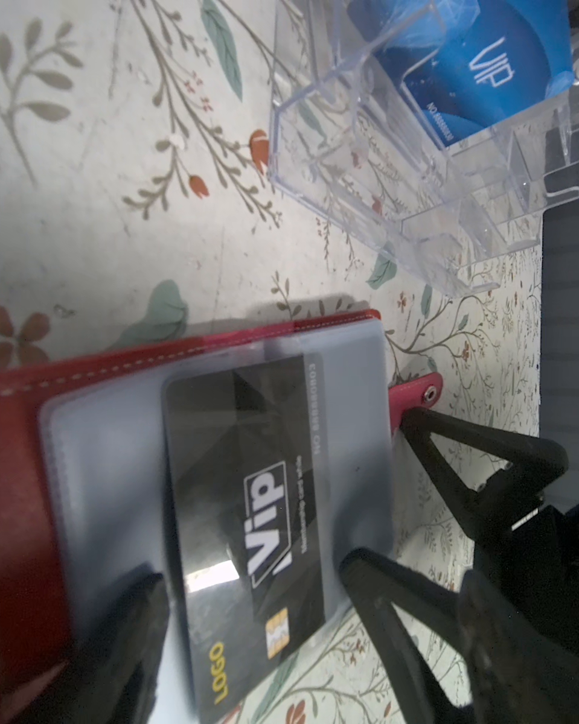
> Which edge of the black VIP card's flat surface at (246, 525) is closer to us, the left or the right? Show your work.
Normal (right, down, forward): x=0.70, y=0.03, z=-0.71
Result: The left edge
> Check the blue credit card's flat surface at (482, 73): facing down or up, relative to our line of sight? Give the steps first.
Normal (right, down, forward): x=0.09, y=0.98, z=-0.17
Result: Down
